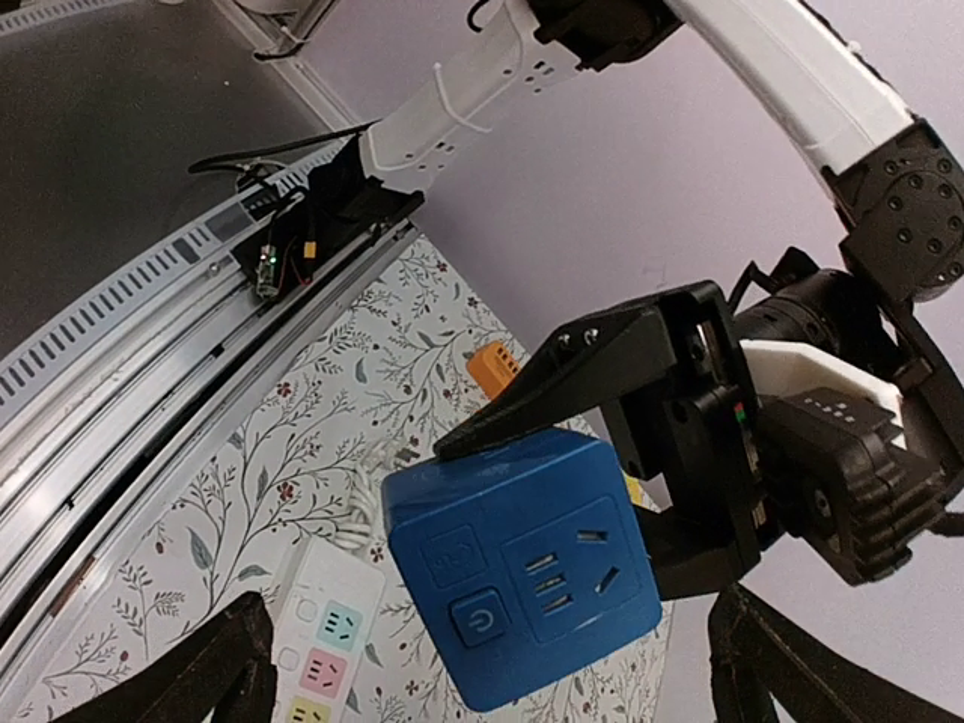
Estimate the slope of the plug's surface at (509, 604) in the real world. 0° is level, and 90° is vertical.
39 degrees
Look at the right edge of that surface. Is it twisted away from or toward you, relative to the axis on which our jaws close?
away from me
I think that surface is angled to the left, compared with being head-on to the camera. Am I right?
nope
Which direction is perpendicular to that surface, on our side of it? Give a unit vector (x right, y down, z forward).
(0.23, -0.05, -0.97)
